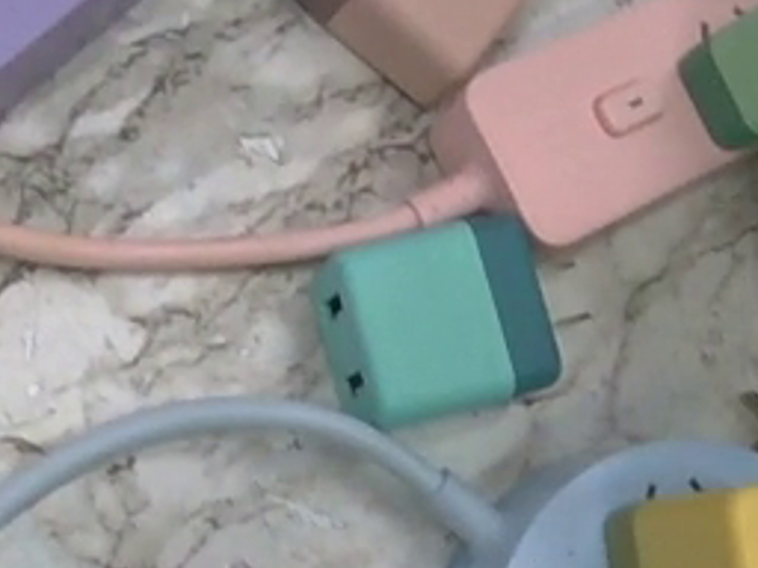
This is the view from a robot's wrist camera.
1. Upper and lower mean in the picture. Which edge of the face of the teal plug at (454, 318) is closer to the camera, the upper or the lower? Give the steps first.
Normal (right, down, forward): (0.32, -0.27, -0.91)
Result: Lower
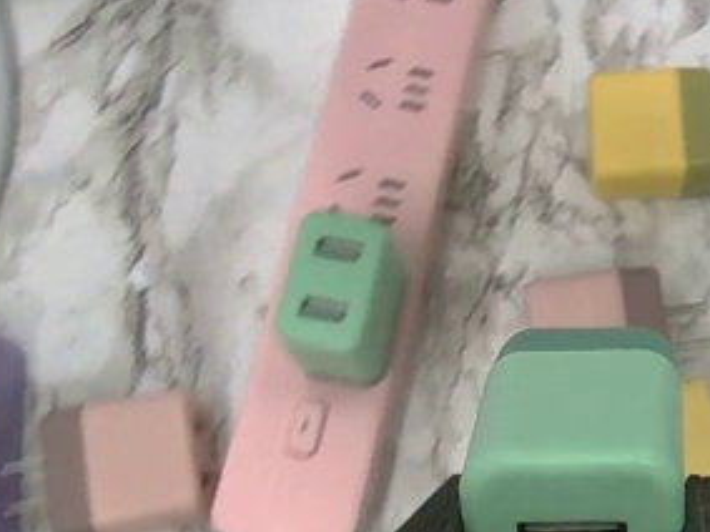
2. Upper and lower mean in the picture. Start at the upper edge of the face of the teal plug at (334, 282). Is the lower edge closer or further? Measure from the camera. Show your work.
Normal (right, down, forward): (-0.19, -0.32, -0.93)
Result: Closer
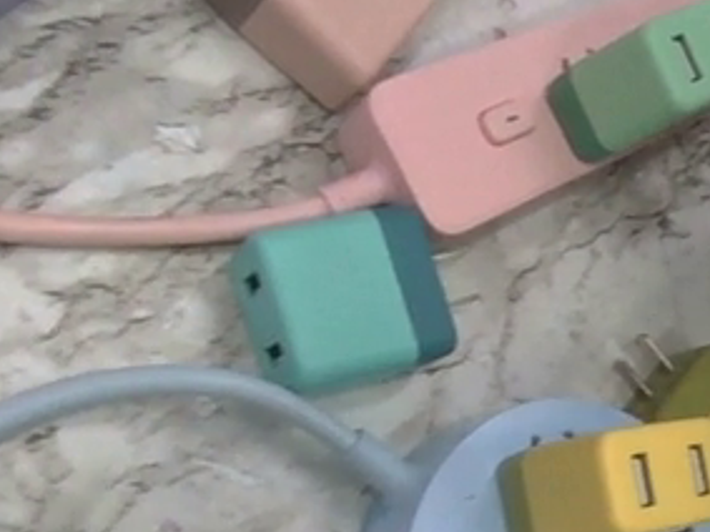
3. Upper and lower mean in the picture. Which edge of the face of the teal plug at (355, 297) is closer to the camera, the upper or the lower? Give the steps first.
Normal (right, down, forward): (0.36, -0.29, -0.89)
Result: Lower
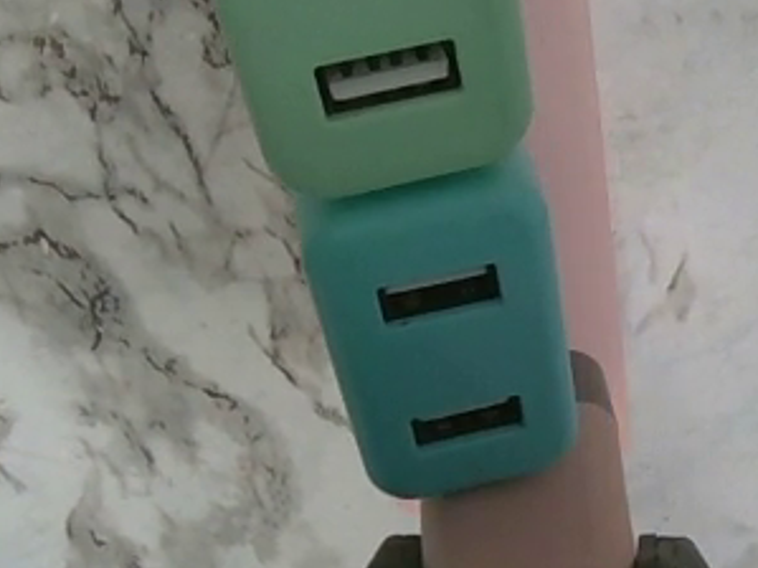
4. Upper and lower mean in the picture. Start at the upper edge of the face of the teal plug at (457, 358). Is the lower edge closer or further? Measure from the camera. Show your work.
Normal (right, down, forward): (0.04, 0.56, -0.83)
Result: Further
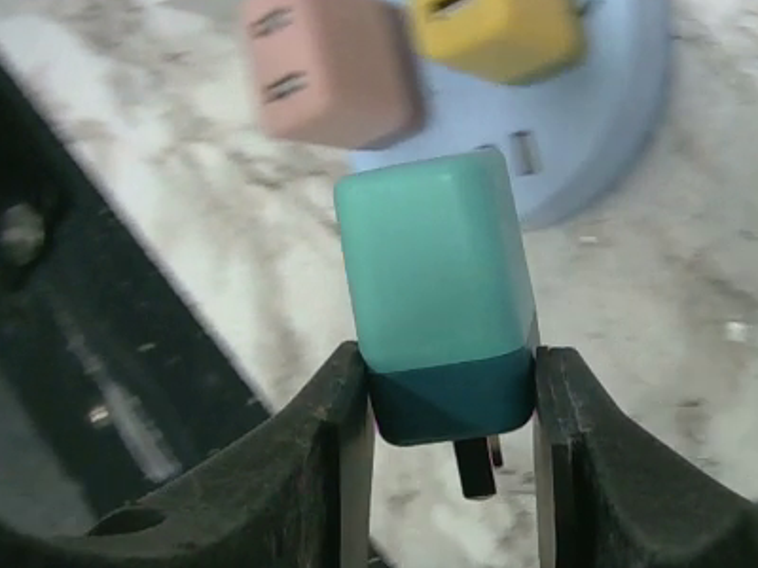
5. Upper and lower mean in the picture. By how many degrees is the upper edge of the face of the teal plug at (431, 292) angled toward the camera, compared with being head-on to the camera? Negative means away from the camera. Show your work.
Normal (right, down, forward): (-0.22, 0.14, -0.97)
Result: 8
